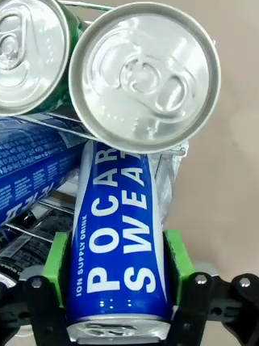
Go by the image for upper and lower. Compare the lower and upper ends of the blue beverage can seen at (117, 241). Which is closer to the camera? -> lower
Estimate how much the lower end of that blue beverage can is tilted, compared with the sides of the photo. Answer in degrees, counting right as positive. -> 0
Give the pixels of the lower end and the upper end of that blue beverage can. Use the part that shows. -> (118, 341) and (117, 141)
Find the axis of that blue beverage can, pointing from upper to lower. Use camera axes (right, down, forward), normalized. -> [0.03, 0.69, -0.72]
